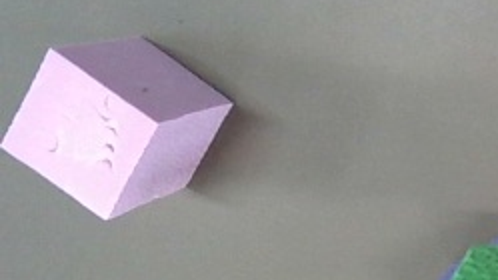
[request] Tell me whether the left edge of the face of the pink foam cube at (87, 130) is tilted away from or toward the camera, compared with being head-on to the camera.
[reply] away from the camera
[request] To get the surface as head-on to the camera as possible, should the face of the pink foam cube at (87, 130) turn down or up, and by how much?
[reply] turn it 15° up
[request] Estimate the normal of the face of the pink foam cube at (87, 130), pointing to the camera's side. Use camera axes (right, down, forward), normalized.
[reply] [-0.53, 0.21, -0.82]
